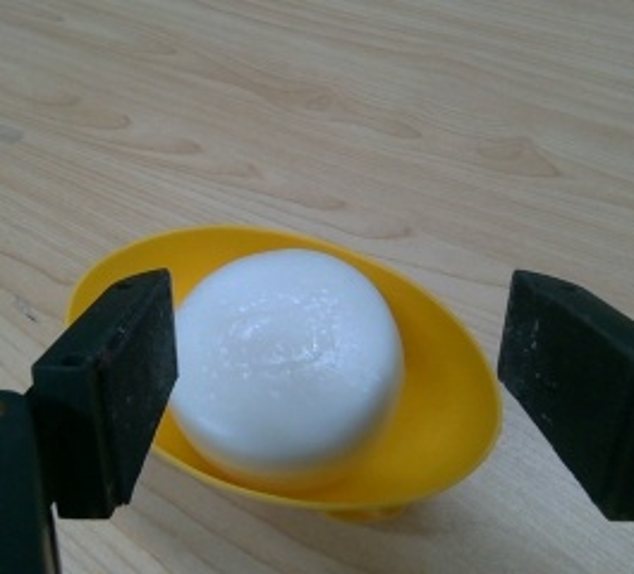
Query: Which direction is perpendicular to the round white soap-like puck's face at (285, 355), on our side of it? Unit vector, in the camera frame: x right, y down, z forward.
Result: [-0.08, -0.53, -0.84]
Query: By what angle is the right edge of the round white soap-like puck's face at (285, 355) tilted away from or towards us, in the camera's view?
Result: 8 deg towards.
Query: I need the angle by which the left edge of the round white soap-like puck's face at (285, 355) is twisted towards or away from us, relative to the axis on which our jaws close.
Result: 7 deg away.
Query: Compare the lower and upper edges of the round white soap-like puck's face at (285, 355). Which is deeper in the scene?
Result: Upper.
